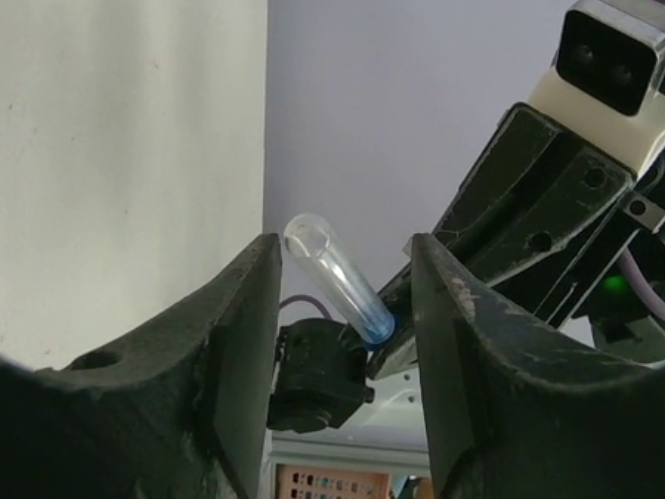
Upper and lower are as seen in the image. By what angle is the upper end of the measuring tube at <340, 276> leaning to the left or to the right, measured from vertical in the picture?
38° to the left
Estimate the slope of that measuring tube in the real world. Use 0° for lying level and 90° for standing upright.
13°
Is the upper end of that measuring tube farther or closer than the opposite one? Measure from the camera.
closer
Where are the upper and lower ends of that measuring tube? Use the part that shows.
<294, 217> and <388, 337>
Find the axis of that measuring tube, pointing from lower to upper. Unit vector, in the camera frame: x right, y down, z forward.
(-0.31, -0.42, -0.85)
